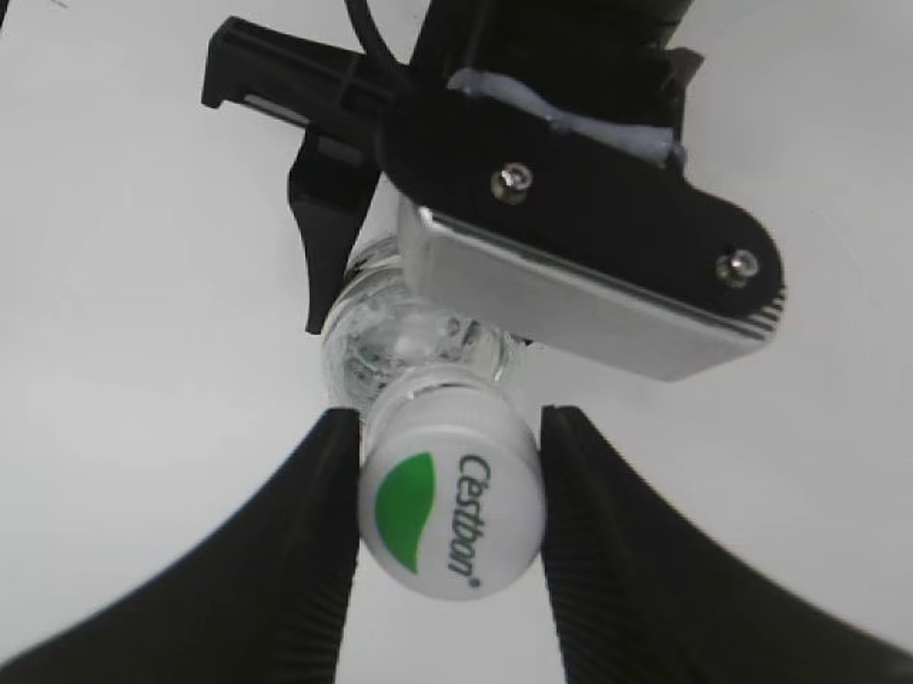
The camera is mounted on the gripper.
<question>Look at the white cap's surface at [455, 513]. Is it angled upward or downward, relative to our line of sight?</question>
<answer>Down.</answer>
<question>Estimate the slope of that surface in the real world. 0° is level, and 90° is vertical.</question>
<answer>7°.</answer>
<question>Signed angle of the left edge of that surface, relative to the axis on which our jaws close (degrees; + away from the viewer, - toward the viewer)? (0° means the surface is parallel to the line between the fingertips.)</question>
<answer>2</answer>
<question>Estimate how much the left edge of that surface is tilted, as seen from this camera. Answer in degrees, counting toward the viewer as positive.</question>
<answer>-1</answer>
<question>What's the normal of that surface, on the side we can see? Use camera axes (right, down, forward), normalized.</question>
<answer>x=-0.01, y=0.22, z=-0.98</answer>
